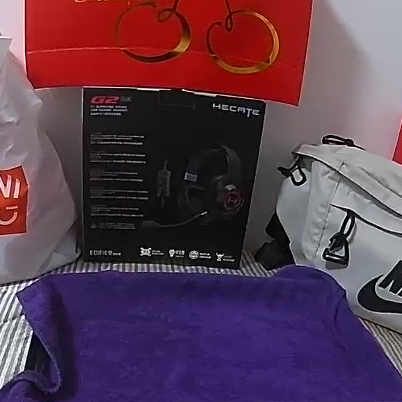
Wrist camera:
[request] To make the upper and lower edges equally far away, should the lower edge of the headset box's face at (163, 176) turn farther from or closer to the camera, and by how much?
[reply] Turn it 15° closer to the camera.
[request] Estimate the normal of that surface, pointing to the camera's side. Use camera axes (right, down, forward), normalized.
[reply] x=0.14, y=0.31, z=-0.94
